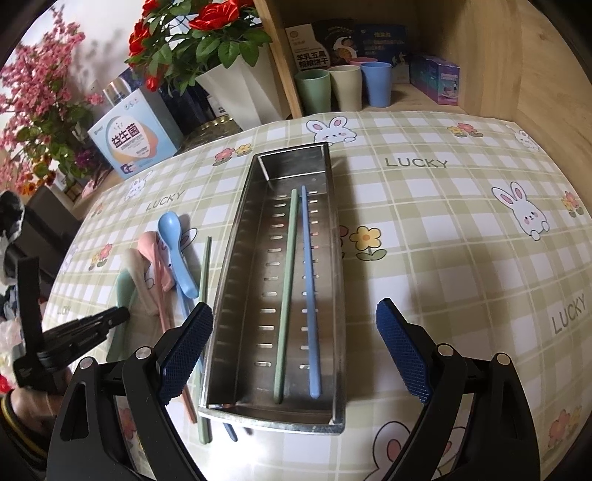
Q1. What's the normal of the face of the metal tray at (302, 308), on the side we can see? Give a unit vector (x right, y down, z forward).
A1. (-0.23, -0.59, -0.78)

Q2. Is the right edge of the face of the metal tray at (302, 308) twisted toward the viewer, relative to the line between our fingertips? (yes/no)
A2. yes

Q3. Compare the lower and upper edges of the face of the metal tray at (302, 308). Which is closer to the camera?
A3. the lower edge

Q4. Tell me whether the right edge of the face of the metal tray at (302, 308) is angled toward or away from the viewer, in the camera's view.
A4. toward the viewer

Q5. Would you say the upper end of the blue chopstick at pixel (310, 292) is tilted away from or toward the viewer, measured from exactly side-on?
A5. away from the viewer

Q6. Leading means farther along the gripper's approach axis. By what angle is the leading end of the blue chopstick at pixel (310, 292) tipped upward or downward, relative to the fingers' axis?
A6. 39 degrees upward

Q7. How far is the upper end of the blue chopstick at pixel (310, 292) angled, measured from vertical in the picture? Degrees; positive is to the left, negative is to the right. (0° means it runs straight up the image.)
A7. 3

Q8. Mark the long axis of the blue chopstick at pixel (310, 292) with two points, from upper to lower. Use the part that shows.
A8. (303, 185) and (315, 398)

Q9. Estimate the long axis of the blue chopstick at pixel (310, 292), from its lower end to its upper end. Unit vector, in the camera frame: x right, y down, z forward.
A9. (-0.03, -0.79, 0.61)

